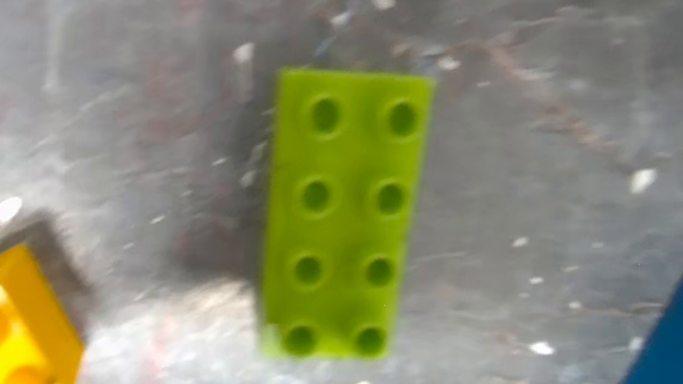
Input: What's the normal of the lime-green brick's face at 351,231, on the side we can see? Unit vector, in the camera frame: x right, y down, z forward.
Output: x=0.25, y=0.30, z=-0.92
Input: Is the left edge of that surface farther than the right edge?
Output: no
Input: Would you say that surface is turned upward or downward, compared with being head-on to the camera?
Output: downward
